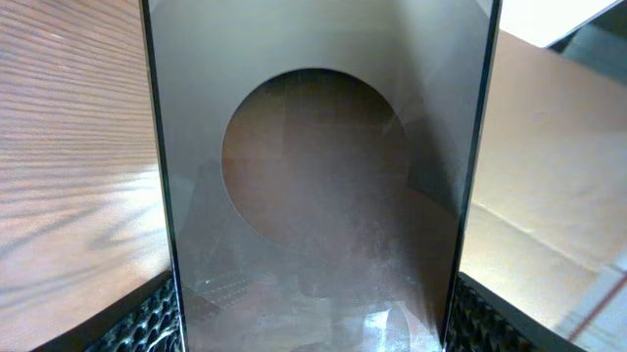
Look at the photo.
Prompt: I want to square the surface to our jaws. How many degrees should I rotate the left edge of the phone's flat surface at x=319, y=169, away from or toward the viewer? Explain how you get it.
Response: Normal (right, down, forward): x=-0.01, y=0.31, z=-0.95
Line between the fingertips: x=1.00, y=0.01, z=-0.01
Result: 0°

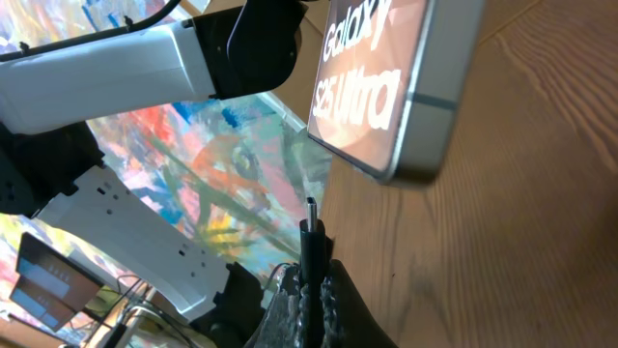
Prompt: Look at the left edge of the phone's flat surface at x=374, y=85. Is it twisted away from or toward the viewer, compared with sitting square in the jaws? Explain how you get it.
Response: Normal (right, down, forward): x=-0.97, y=-0.15, z=-0.21
Line between the fingertips: x=1.00, y=0.01, z=0.00
Result: away from the viewer

